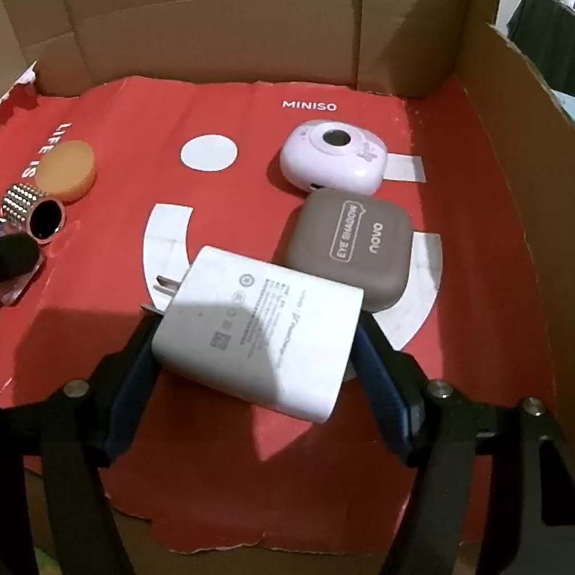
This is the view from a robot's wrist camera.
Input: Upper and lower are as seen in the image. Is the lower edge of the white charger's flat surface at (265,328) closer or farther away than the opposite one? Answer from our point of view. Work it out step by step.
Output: Normal (right, down, forward): [0.02, -0.48, -0.88]
Result: Closer
